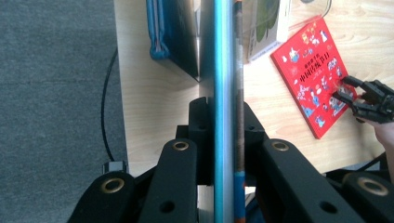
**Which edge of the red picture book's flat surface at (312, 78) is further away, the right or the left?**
the right edge

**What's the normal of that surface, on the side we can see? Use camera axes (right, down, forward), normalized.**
[0.36, 0.06, -0.93]

